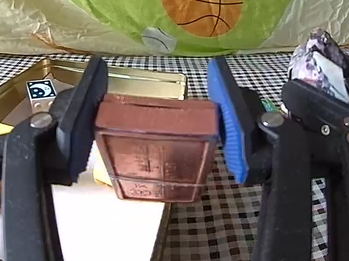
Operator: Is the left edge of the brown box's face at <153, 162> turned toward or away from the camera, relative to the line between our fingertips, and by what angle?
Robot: away from the camera by 6°
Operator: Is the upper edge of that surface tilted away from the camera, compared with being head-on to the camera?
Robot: no
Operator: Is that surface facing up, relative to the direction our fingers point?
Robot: no
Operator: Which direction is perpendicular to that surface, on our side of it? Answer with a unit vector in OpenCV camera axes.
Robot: [-0.05, 0.79, -0.62]
